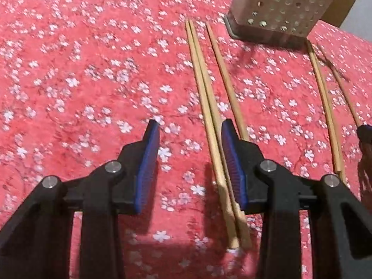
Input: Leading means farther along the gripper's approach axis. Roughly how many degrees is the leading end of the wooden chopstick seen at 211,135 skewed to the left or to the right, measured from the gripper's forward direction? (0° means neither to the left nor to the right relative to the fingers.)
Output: To the left by 10 degrees
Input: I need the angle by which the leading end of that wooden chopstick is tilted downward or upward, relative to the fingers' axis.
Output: Upward by 34 degrees
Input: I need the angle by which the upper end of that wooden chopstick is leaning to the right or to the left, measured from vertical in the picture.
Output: To the left by 12 degrees
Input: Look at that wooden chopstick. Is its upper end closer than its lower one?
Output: Nope
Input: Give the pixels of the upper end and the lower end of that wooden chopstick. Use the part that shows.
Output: 186,20 and 234,248
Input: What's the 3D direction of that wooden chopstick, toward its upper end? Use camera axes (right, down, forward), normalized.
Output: (-0.13, -0.91, 0.39)
